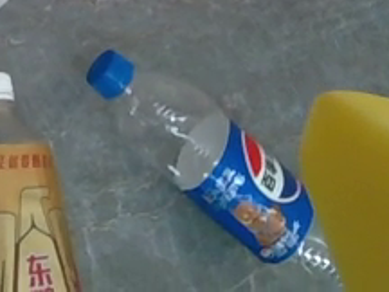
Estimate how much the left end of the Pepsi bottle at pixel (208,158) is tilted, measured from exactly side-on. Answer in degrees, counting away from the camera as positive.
-23
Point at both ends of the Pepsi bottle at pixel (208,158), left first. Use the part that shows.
(96,58) and (345,280)
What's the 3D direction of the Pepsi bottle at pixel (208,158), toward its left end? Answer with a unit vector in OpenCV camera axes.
[-0.70, -0.61, -0.37]
